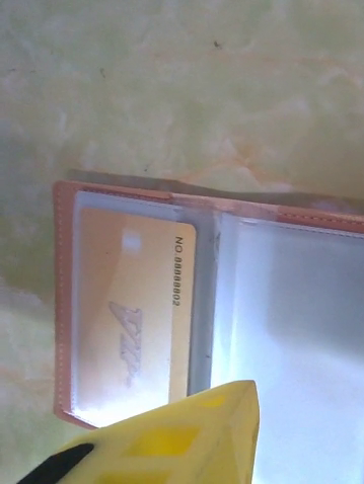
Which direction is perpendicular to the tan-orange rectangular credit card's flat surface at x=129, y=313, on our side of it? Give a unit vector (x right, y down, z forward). [-0.65, 0.08, -0.76]
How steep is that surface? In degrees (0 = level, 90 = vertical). 1 deg
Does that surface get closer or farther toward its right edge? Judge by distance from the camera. Closer
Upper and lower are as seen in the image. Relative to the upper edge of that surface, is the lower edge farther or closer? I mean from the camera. Farther
